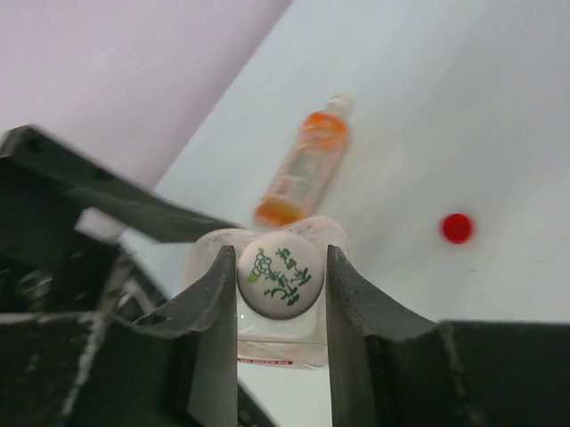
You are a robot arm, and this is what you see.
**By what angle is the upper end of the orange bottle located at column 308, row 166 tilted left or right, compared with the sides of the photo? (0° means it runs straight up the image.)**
28° right

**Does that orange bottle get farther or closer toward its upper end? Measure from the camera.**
farther

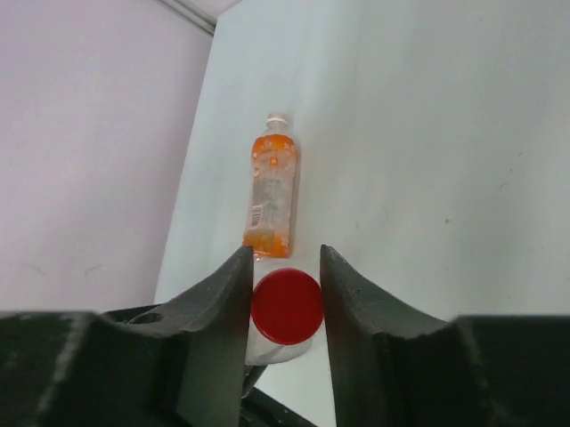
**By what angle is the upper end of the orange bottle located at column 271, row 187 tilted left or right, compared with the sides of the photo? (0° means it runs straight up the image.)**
5° right

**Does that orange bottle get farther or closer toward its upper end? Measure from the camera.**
farther

